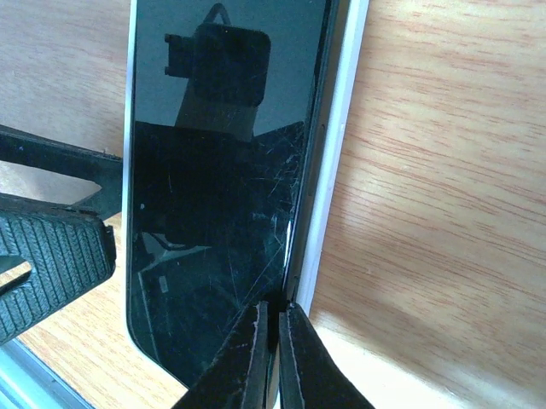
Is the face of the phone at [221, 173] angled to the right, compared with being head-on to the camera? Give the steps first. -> Normal (right, down, forward): (-0.51, 0.17, -0.85)
Result: No
